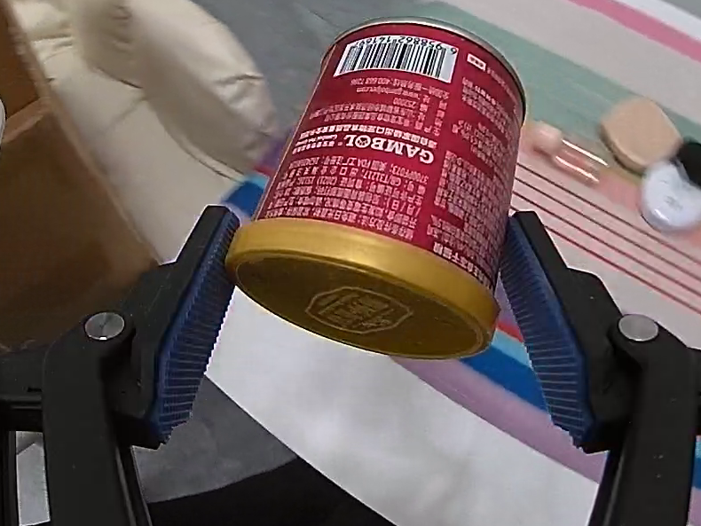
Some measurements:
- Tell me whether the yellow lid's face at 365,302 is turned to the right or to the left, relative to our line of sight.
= left
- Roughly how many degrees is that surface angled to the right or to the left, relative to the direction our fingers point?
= 18° left
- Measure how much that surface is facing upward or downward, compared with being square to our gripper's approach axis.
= 32° down
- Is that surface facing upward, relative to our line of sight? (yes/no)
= no
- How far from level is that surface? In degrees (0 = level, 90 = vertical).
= 89°
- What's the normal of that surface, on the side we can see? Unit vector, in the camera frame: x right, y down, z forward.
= (-0.28, 0.88, -0.38)
